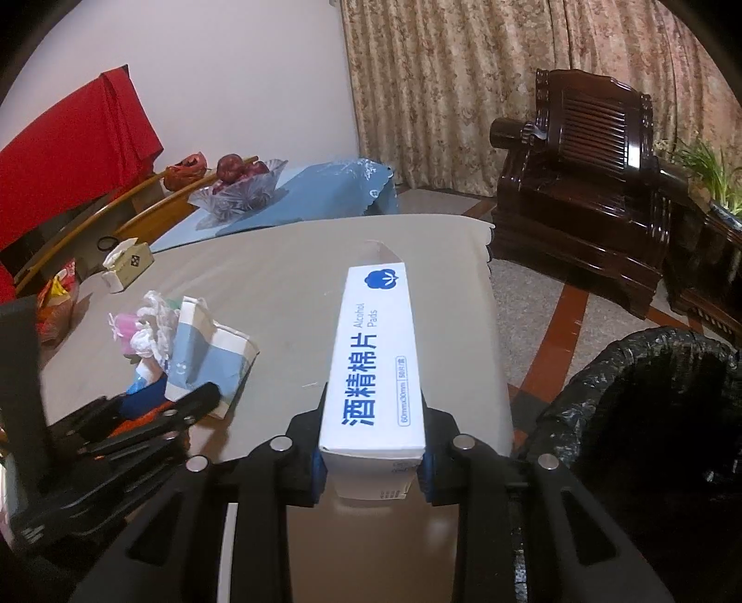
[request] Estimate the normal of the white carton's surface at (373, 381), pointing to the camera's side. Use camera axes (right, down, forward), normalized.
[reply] (-0.15, -0.80, -0.58)
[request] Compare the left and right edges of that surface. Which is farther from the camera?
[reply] the left edge
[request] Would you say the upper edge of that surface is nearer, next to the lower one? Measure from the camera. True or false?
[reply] false
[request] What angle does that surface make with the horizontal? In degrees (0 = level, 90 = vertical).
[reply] 2 degrees
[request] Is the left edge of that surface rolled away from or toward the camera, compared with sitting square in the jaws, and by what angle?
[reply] 9 degrees away from the camera
